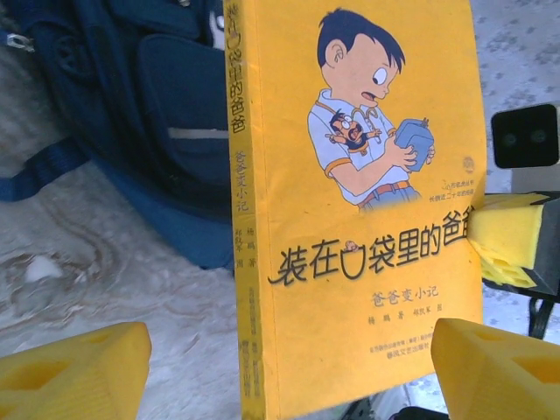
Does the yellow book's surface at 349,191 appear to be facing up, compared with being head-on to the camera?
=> yes
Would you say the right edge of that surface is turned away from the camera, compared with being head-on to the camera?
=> yes
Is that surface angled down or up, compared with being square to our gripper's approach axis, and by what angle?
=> 30° up
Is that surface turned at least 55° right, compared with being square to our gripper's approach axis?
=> no
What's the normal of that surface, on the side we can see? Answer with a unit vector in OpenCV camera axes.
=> [0.44, -0.07, -0.90]
